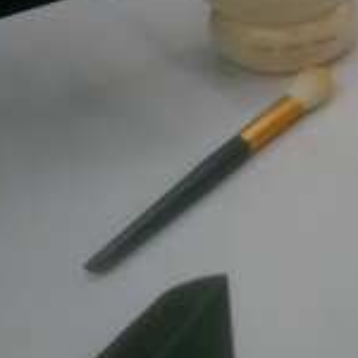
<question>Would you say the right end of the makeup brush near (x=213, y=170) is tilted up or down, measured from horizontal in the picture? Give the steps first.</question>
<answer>Ends: right (x=330, y=73); left (x=89, y=273)
Result: Up.</answer>
